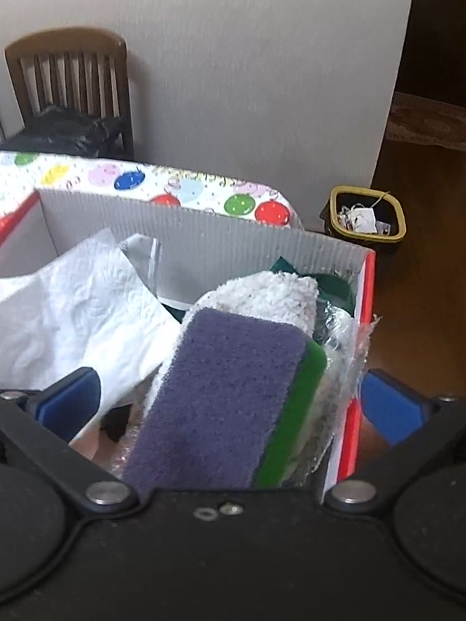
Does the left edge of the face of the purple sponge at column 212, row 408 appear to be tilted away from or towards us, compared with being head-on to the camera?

Away

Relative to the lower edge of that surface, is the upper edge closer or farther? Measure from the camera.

Farther

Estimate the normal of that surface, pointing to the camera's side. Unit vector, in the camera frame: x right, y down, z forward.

x=-0.53, y=-0.40, z=-0.75

